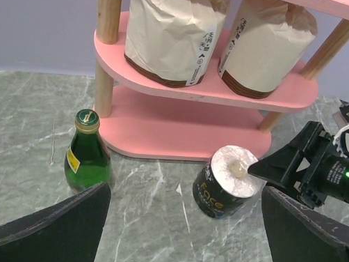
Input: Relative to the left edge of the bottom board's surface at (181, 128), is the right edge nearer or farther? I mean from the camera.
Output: Farther.
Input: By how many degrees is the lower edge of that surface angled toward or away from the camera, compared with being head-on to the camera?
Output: 38° toward the camera.
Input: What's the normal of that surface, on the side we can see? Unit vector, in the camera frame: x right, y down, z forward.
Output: x=0.25, y=-0.58, z=-0.77
